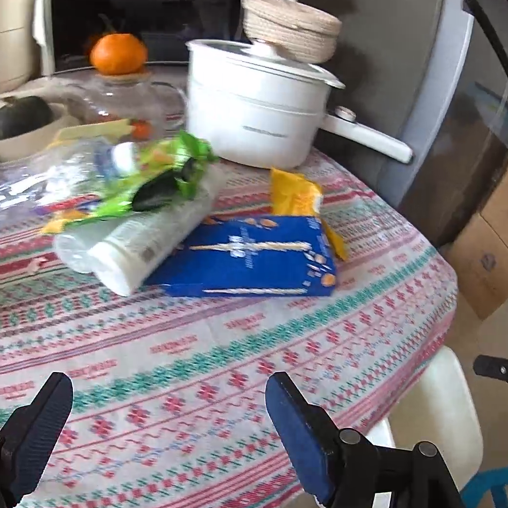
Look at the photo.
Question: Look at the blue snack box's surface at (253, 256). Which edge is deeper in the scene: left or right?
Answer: the right edge

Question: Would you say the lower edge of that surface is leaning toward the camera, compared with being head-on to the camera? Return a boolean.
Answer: true

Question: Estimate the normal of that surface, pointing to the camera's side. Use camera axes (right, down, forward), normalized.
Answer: [0.11, -0.64, -0.76]

